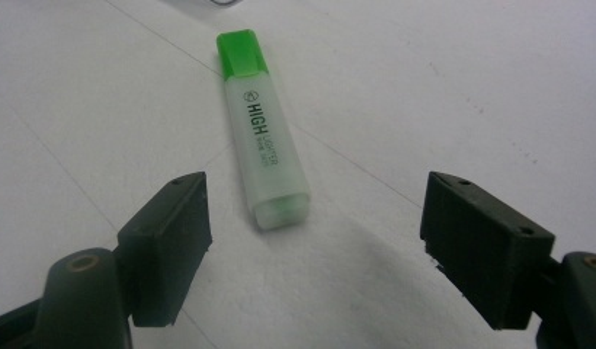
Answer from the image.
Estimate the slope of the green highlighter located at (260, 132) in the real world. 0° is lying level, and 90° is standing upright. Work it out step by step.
Ends: upper (234, 30); lower (284, 226)
Axis, lower to upper (right, down, forward): (-0.25, -0.82, 0.51)
Up: (0.01, -0.53, -0.85)
Result: 0 degrees.
